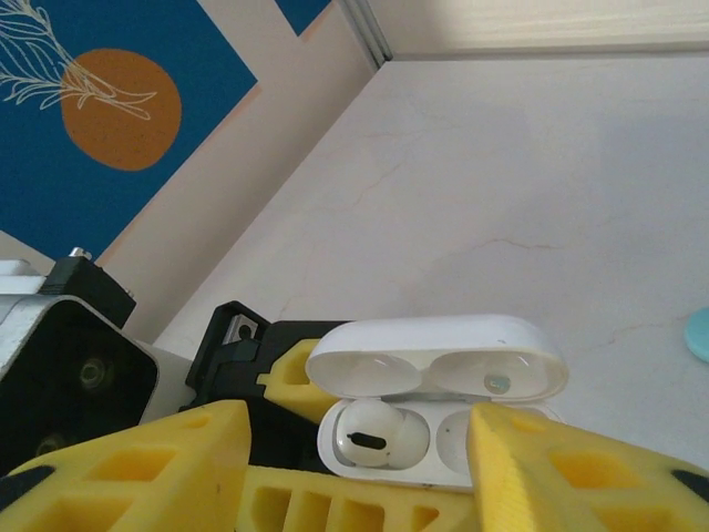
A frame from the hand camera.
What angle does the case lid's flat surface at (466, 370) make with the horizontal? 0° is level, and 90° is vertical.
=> 72°
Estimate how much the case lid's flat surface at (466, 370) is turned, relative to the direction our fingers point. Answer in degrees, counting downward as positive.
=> 12
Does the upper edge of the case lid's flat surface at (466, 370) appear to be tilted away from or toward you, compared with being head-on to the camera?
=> toward
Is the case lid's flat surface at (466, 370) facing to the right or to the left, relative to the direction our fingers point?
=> left
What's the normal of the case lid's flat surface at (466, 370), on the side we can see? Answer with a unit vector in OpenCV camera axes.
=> x=-0.24, y=0.61, z=-0.75
